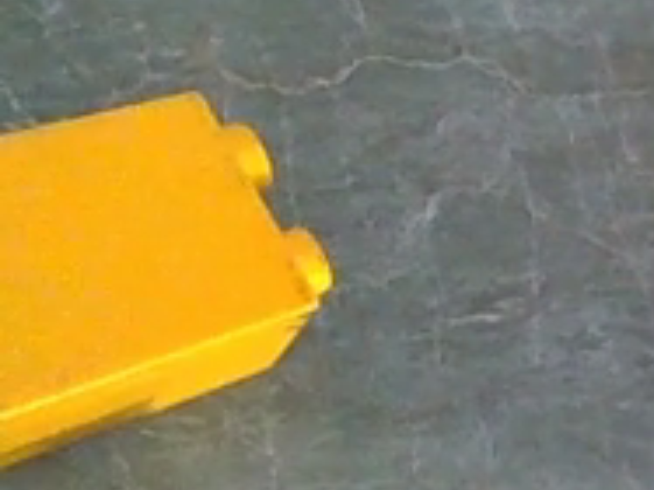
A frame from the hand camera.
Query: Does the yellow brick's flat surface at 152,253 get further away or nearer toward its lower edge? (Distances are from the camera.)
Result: nearer
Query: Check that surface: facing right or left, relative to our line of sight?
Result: right
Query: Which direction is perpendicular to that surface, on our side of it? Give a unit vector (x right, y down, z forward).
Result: (0.23, -0.33, -0.91)
